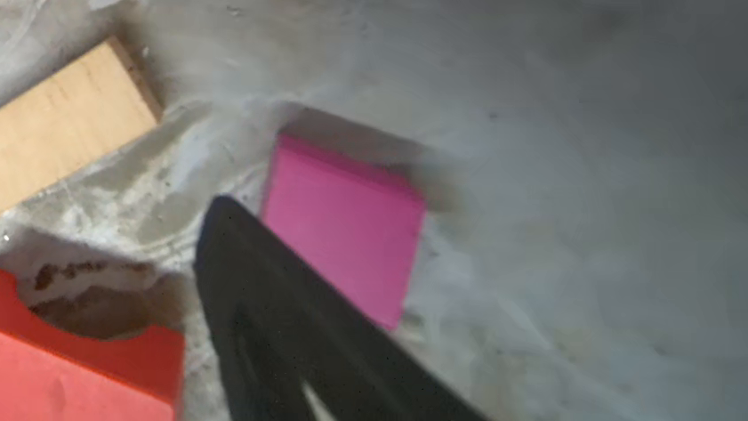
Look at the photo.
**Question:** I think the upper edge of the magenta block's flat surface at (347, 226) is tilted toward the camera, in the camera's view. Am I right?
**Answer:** Yes.

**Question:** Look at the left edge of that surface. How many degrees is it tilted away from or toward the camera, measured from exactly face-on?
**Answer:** 5° toward.

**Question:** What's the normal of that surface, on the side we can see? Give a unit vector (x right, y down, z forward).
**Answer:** (0.11, 0.30, -0.95)

